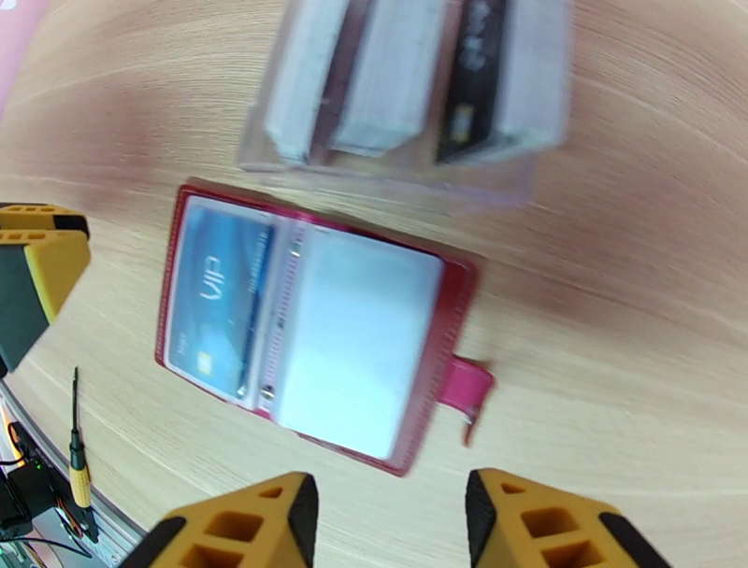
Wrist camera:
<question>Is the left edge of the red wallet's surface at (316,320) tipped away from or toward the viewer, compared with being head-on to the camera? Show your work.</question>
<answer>Normal (right, down, forward): (-0.21, 0.09, -0.97)
Result: away</answer>
